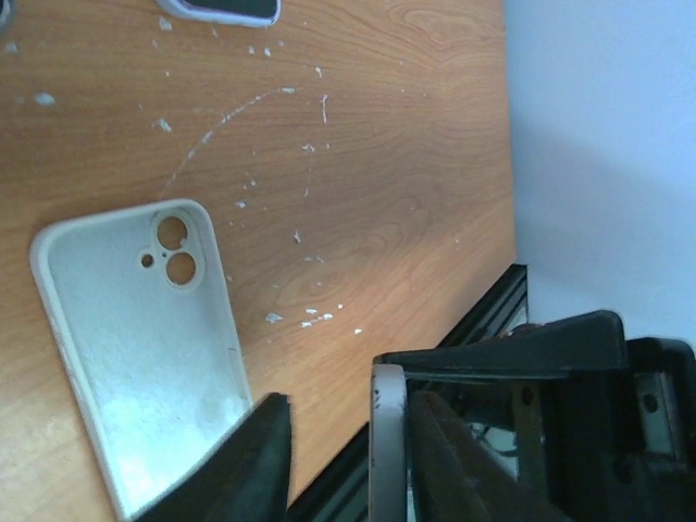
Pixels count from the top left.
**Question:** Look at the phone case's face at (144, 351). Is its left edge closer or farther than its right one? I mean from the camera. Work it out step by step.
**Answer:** Normal (right, down, forward): [0.78, 0.04, -0.62]
Result: Closer.

